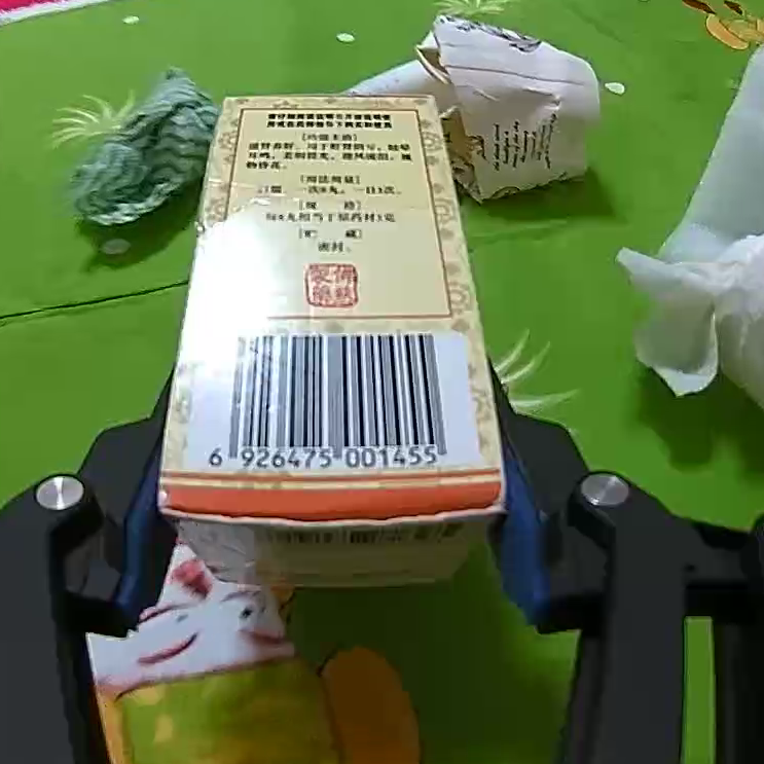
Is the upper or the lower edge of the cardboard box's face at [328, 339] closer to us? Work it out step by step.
Normal (right, down, forward): x=0.09, y=-0.49, z=-0.87
Result: lower
